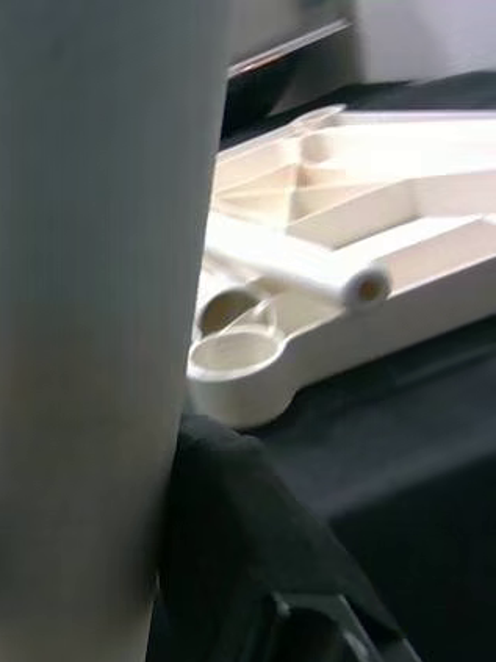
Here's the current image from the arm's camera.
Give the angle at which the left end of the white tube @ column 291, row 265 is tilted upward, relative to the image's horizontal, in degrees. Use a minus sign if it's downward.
16

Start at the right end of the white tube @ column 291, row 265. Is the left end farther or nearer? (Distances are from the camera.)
Farther.

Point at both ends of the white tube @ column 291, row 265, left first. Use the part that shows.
column 201, row 240 and column 389, row 293

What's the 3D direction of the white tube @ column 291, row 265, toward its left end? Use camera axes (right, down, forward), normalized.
[-0.44, -0.25, 0.86]

